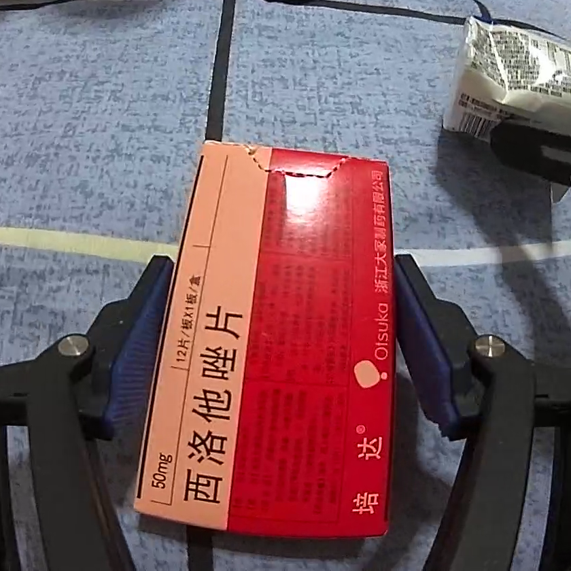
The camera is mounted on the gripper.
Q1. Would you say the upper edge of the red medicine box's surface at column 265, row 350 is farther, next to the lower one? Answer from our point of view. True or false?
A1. True.

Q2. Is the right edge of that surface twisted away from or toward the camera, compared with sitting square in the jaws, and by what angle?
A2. 5 degrees away.

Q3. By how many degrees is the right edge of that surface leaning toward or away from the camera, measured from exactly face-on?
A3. 4 degrees away.

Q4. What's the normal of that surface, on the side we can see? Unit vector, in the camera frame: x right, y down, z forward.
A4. x=0.12, y=-0.35, z=-0.93

